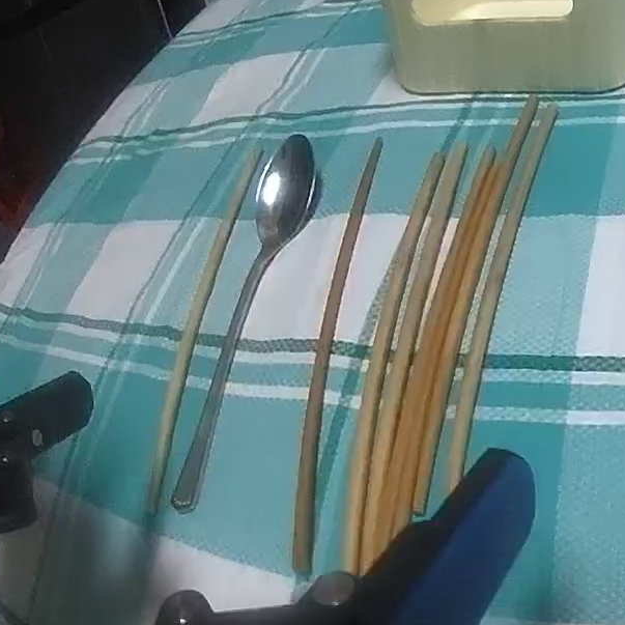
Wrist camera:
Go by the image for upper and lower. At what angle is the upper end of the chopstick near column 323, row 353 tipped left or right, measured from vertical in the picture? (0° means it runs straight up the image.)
right by 10°
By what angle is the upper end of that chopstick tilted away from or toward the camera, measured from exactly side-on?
away by 38°
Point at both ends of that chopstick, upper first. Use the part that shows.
column 380, row 138 and column 301, row 573
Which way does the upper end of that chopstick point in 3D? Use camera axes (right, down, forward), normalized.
x=0.21, y=-0.77, z=0.60
